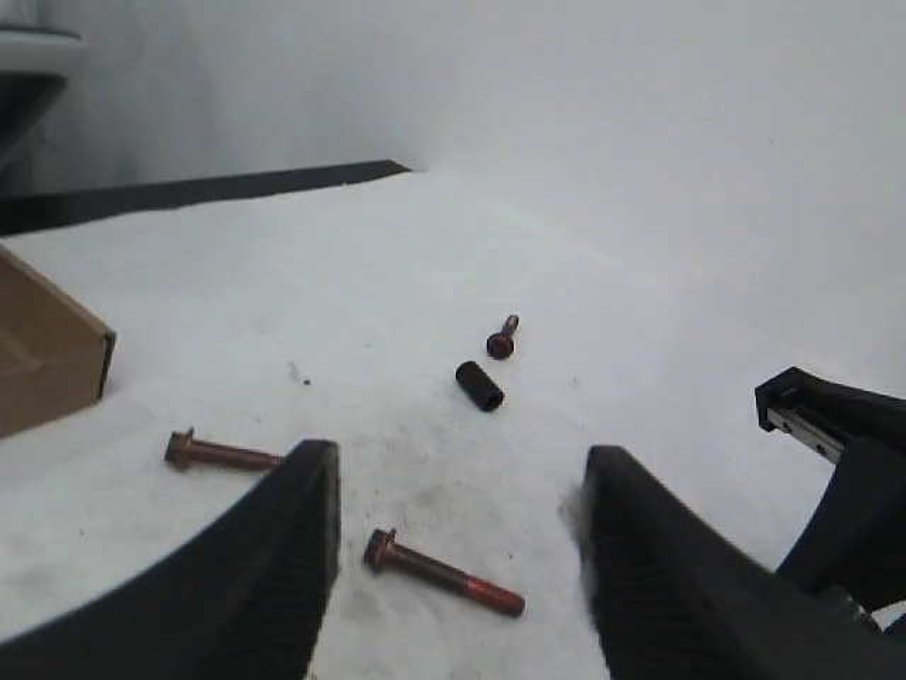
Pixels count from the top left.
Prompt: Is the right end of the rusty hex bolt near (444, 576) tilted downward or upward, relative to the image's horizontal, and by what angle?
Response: downward by 23 degrees

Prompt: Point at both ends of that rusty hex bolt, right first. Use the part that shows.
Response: (523, 610) and (367, 545)

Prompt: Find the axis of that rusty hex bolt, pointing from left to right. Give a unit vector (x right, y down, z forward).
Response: (0.92, 0.38, 0.03)

